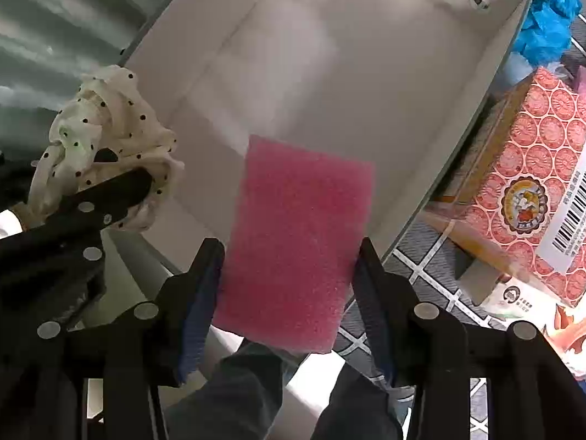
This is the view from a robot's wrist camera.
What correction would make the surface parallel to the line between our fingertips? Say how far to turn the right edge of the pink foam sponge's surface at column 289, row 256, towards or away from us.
turn it 4° away from us
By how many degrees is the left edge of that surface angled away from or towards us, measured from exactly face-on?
4° away from us
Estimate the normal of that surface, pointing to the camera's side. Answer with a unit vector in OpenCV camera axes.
(-0.05, 0.07, -1.00)
